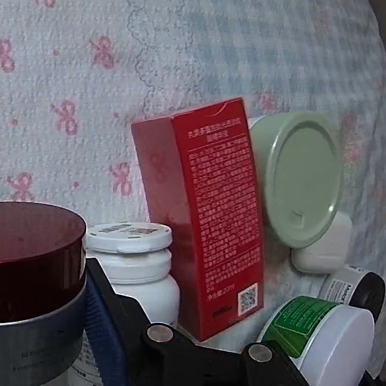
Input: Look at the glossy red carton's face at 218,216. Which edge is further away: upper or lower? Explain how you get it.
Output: Normal (right, down, forward): (0.55, 0.10, -0.83)
Result: lower
